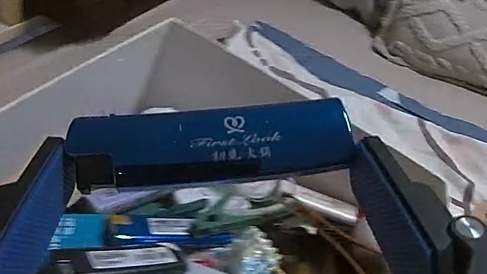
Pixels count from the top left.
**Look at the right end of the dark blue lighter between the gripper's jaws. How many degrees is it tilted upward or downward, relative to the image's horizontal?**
Upward by 5 degrees.

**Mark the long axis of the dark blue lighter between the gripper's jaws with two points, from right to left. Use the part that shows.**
<352, 130> and <66, 157>

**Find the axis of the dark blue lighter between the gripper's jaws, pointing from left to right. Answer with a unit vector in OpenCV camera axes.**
x=0.98, y=-0.10, z=0.14

